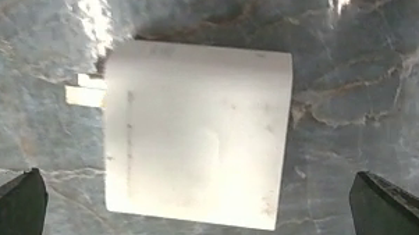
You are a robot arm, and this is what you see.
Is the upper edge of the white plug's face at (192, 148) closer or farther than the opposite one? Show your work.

Normal (right, down, forward): [-0.13, 0.38, -0.92]
Result: closer

